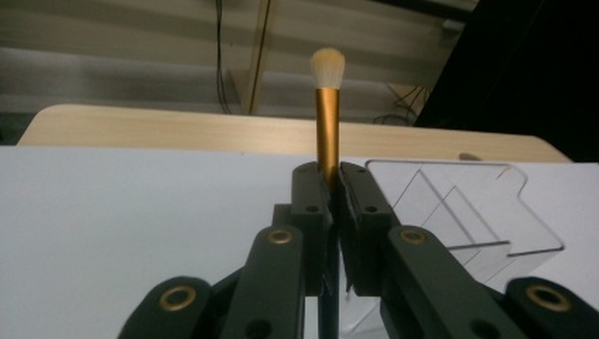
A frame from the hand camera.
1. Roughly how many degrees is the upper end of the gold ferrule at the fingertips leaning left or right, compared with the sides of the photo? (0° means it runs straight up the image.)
0°
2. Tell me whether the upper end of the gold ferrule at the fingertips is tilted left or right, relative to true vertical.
left
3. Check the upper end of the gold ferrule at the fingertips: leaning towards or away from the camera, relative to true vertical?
away
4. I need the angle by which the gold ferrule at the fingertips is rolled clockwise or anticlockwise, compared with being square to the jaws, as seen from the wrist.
anticlockwise by 1°
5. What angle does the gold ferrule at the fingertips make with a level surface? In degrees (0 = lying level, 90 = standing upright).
50°
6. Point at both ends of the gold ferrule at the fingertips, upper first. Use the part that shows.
(x=329, y=87) and (x=329, y=191)
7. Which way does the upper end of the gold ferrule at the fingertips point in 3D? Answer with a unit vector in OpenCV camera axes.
x=-0.01, y=-1.00, z=-0.09
